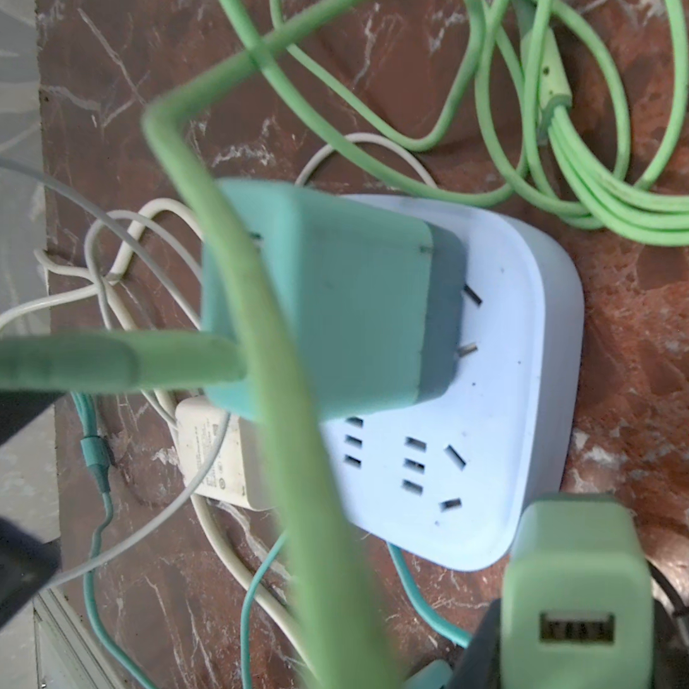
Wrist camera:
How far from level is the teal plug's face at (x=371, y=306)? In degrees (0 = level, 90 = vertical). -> 86°
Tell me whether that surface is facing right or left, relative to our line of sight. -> Right
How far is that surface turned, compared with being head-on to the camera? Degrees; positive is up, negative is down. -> -10
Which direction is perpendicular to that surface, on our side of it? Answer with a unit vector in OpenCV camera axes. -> (0.63, 0.18, -0.76)
